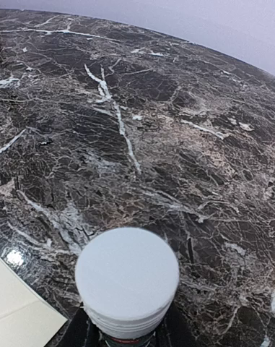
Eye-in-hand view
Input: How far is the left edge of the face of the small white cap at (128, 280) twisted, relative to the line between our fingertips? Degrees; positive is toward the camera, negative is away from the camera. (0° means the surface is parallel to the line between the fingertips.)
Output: 3
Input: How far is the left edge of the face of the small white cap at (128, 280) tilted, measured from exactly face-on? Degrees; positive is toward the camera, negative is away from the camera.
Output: 3
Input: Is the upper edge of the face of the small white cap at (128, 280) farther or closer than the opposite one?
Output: farther
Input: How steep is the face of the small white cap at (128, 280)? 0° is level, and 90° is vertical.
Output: 3 deg
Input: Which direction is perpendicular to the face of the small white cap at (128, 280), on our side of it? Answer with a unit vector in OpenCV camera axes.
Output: [0.07, -0.58, -0.81]
